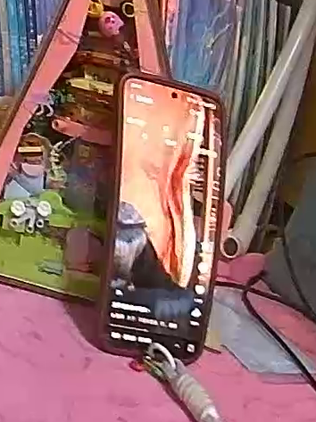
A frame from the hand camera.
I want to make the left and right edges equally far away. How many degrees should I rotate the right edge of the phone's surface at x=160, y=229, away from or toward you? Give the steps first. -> Normal (right, down, forward): (0.37, 0.01, -0.93)
Result: turn it toward me by 22 degrees
